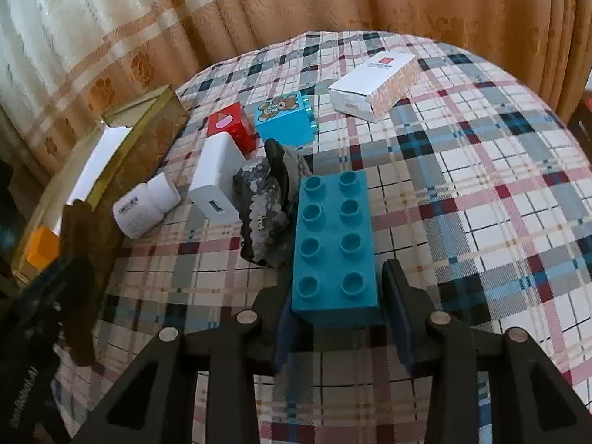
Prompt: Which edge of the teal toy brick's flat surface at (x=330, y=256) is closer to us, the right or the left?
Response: Right.

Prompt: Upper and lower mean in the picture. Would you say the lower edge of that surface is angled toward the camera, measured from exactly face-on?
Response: Yes.

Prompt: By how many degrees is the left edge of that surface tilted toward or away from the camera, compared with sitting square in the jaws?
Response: 8° away.

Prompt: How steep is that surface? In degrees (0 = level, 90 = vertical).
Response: 5°.

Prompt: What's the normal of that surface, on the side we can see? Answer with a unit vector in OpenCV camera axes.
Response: [-0.28, -0.52, -0.81]

